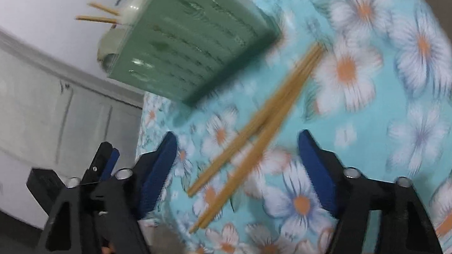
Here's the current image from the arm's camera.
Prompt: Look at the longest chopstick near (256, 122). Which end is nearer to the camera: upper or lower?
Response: Upper.

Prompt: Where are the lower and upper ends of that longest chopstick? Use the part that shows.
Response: (188, 195) and (319, 44)

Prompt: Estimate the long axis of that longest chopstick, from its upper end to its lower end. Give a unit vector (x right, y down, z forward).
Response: x=-0.57, y=0.70, z=0.43

